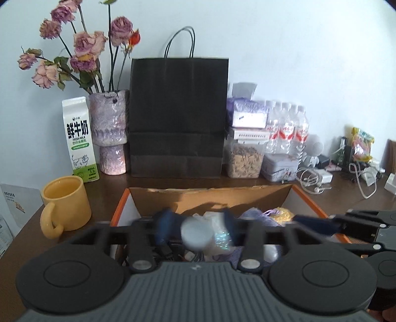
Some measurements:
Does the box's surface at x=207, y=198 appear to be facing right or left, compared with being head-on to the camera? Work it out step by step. Normal (right, down, forward): (0.10, 0.36, -0.93)
Result: Right.
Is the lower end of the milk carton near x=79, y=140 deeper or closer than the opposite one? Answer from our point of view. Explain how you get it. Ends: lower x=85, y=182; upper x=76, y=97
Axis, upper to lower (right, down, forward): (-0.04, 0.95, 0.32)
Result: Deeper.
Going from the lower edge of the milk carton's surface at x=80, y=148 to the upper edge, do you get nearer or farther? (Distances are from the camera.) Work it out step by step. Normal (right, down, forward): (0.66, 0.29, -0.70)
Result: Nearer.
